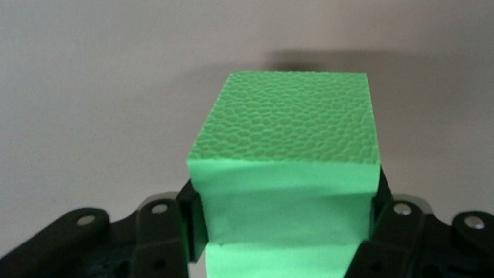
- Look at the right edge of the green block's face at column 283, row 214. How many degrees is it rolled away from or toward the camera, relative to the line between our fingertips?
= 1° toward
